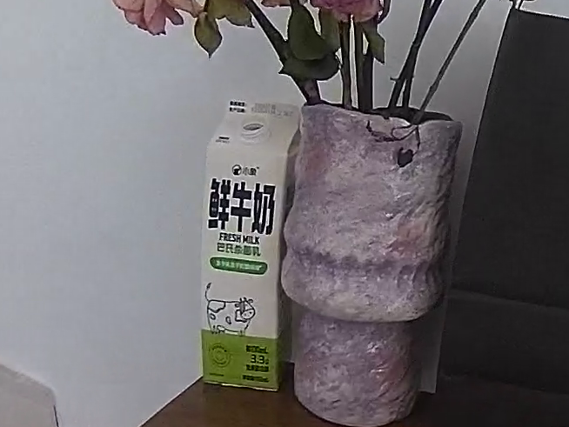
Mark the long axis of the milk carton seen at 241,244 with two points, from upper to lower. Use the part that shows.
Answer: 254,99 and 243,390
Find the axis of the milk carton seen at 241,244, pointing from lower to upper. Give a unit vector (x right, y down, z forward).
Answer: [0.06, -0.98, -0.18]
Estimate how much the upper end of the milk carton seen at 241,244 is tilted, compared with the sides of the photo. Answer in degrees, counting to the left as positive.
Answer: -2
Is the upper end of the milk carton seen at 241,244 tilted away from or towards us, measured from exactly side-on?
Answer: Towards.
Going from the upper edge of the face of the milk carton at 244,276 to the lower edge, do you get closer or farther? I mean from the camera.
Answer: Farther.
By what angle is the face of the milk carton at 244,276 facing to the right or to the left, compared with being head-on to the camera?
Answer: Left by 16 degrees.
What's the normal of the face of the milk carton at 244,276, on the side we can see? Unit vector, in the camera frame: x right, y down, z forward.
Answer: [-0.22, 0.18, -0.96]
